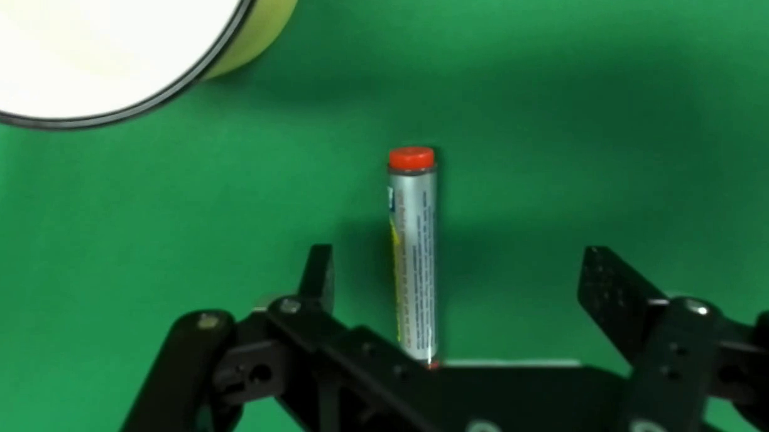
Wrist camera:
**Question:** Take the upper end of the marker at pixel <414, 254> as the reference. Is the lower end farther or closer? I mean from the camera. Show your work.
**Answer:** Ends: lower <420, 367>; upper <409, 146>
Axis, upper to lower (right, down, forward): x=0.06, y=0.93, z=0.37
Result: Farther.

